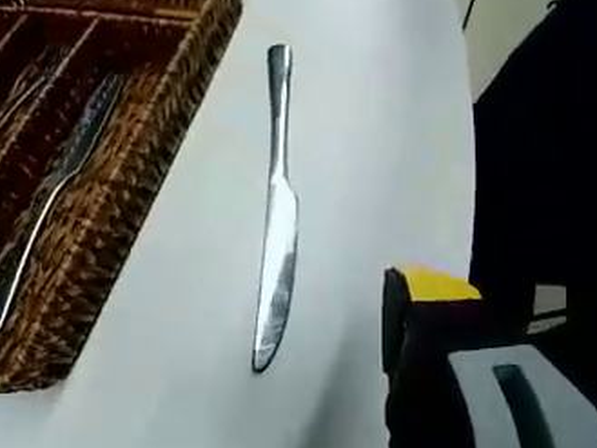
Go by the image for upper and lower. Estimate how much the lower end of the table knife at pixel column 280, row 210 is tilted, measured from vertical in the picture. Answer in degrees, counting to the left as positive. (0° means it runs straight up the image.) 2
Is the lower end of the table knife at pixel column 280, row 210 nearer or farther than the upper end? nearer
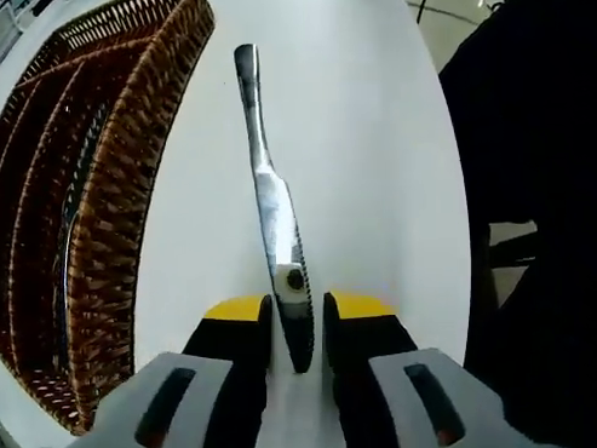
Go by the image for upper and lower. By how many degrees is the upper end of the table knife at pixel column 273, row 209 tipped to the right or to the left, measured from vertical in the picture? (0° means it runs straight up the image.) left by 12°
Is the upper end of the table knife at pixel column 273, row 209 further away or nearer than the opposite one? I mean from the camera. further away
